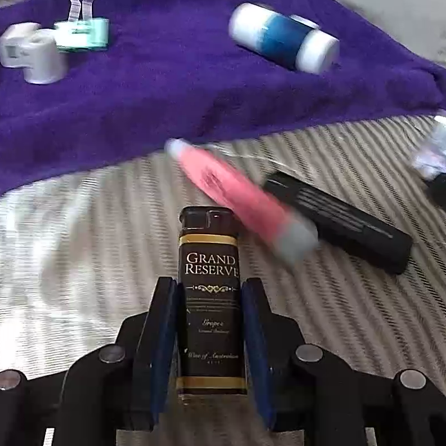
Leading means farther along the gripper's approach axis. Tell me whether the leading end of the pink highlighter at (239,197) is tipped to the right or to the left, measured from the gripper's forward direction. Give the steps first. Ends: left (167,141); right (311,253)
Axis, right to left (right, down, forward): [-0.70, -0.59, 0.41]
Fingers: [-0.05, -0.33, 0.94]
Result: left
